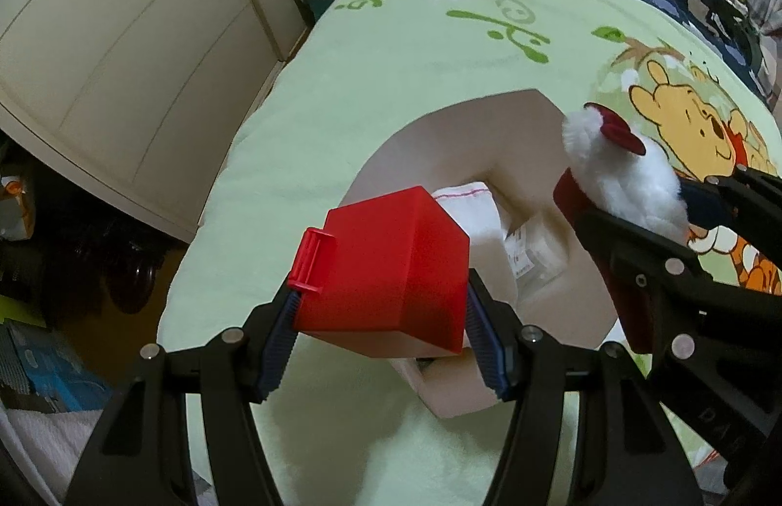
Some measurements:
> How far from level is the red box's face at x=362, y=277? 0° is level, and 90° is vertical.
31 degrees.
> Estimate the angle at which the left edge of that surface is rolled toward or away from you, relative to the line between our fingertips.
Away by 33 degrees.
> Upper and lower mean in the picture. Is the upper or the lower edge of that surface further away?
Upper.
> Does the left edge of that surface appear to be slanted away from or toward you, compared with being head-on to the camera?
Away.
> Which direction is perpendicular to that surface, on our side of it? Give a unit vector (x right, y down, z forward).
[-0.52, -0.38, -0.77]
